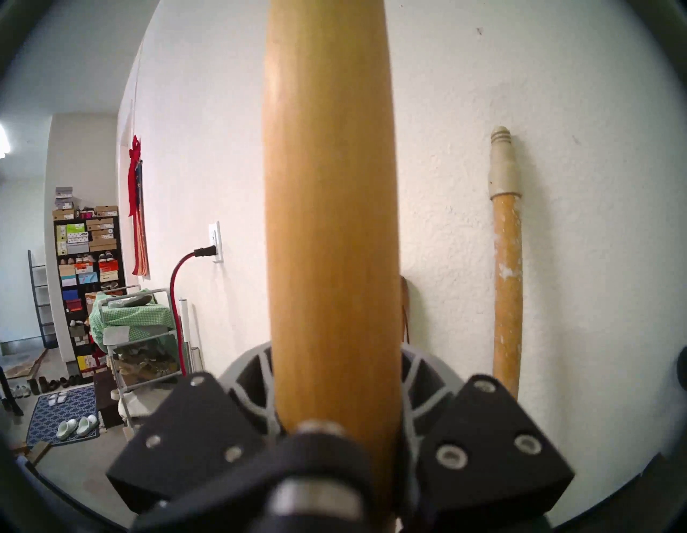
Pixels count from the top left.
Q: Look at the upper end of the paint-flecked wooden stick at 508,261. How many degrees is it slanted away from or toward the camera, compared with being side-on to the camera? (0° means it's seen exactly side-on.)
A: Away by 7 degrees
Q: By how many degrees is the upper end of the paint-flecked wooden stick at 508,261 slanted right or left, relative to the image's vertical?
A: Left by 2 degrees
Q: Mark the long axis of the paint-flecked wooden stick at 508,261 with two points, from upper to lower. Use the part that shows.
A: 497,127 and 505,397
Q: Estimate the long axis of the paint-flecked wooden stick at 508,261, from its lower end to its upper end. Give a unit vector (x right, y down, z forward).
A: x=0.03, y=-1.00, z=0.08
